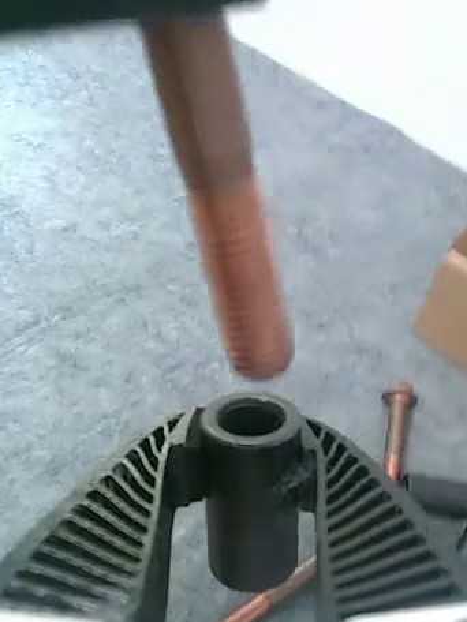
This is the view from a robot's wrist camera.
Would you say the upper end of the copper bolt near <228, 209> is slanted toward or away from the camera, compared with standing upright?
Away from the camera.
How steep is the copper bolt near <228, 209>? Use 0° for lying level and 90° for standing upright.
68°.
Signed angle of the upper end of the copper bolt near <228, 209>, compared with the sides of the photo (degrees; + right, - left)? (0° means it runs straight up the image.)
-12
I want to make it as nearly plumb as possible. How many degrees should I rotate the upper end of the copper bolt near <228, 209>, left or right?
Turn it right by 15°.
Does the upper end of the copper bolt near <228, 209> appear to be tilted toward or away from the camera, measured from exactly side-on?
Toward the camera.
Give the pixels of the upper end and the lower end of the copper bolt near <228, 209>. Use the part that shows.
<188, 15> and <263, 379>
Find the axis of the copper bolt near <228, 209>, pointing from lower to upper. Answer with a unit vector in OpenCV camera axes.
x=-0.18, y=-0.84, z=-0.51
